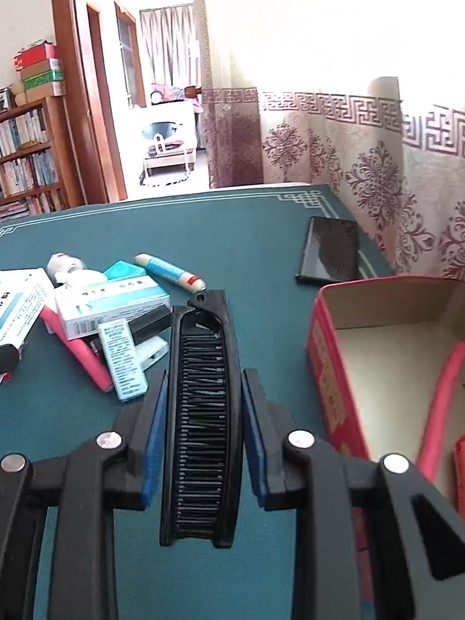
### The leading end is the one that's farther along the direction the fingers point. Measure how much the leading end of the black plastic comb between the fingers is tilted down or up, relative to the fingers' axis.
up by 34 deg

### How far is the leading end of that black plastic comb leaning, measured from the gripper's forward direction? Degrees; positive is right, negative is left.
2

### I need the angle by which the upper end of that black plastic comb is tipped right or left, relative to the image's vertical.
right by 2 deg

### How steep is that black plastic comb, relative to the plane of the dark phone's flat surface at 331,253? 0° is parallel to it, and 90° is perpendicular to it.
8 deg

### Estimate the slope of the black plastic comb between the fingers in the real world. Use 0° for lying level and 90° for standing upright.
10 deg

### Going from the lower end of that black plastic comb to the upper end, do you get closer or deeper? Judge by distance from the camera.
deeper

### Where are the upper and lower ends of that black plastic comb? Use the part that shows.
207,290 and 199,548

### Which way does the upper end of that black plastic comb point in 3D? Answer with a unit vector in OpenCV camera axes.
(-0.03, -0.77, 0.63)

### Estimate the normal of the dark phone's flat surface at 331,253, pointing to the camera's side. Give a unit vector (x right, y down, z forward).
(-0.06, -0.73, -0.68)

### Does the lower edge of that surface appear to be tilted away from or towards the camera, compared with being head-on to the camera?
towards

